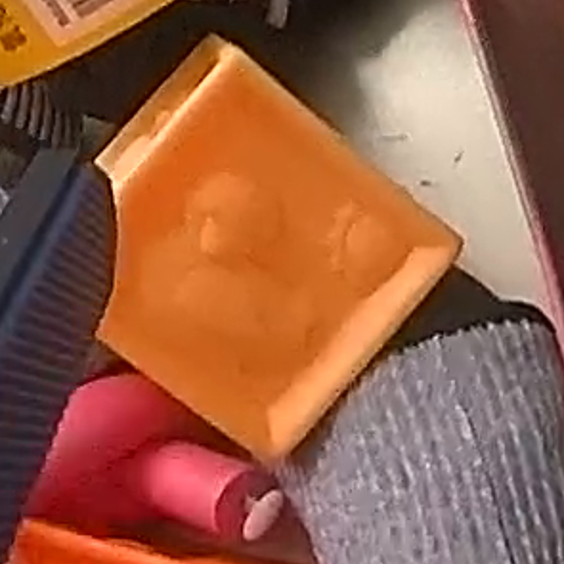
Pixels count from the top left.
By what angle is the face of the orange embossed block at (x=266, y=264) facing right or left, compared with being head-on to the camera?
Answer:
11 deg right.
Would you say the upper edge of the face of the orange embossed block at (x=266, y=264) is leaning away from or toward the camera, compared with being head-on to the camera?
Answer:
Toward.
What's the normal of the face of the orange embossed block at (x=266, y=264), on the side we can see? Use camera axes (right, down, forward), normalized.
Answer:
[0.19, 0.28, -0.94]
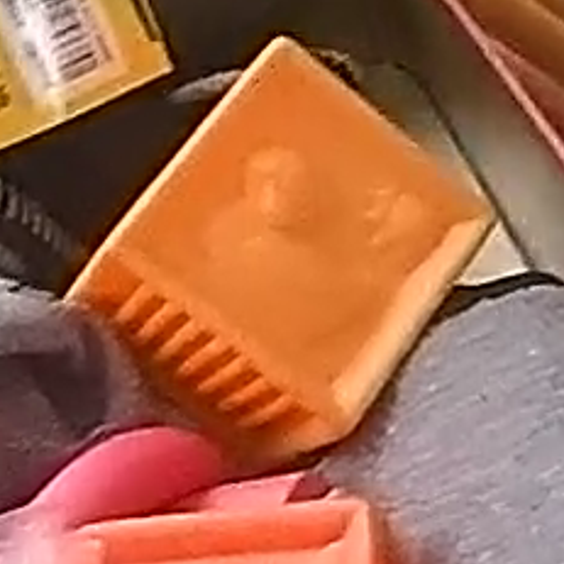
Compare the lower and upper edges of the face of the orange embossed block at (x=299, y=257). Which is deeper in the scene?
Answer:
Upper.
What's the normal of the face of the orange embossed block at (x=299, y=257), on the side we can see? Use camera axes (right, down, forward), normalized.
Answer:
[0.34, -0.21, -0.92]
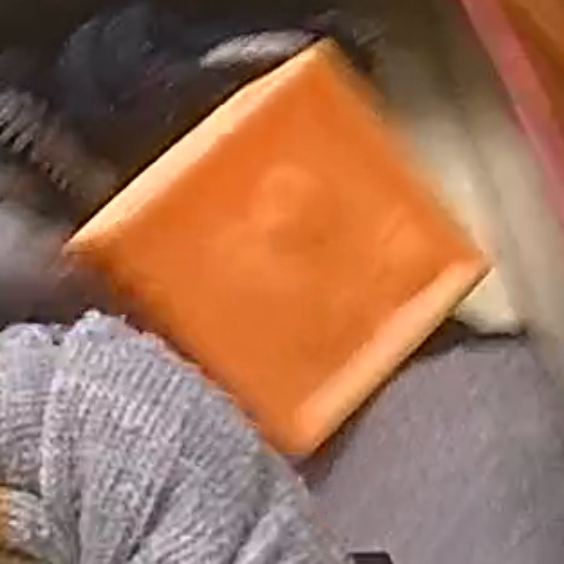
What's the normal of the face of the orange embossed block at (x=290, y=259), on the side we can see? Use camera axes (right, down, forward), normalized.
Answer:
[0.35, 0.03, -0.94]
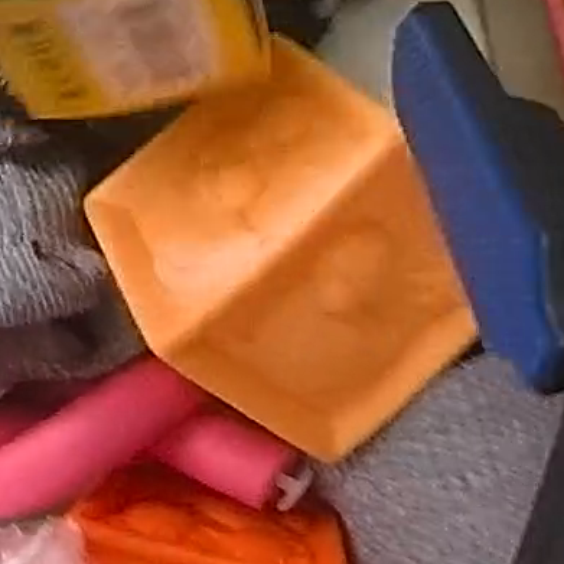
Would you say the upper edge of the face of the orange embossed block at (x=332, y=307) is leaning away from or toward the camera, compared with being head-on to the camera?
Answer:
Toward.
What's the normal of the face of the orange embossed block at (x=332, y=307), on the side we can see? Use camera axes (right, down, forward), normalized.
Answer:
[0.42, 0.56, -0.71]
